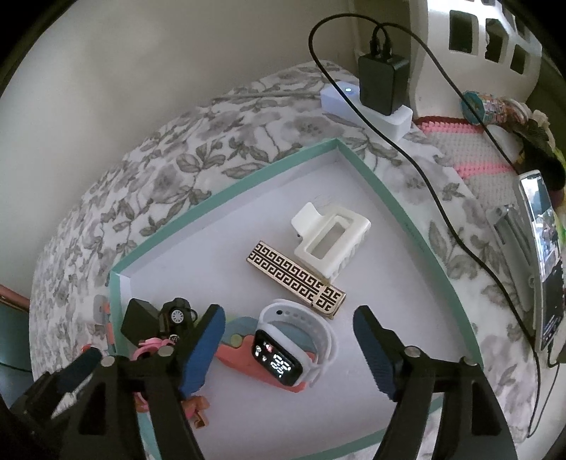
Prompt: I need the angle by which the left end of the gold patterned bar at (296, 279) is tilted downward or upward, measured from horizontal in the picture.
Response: Upward by 35 degrees.

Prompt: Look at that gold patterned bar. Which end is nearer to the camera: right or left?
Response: The right end.

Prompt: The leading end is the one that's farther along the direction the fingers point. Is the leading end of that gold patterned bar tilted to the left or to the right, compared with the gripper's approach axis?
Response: To the left.

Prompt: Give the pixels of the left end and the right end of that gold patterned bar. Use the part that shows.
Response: (253, 248) and (339, 308)

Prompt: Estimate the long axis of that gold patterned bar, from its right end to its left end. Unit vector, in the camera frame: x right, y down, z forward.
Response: x=-0.76, y=-0.46, z=0.46

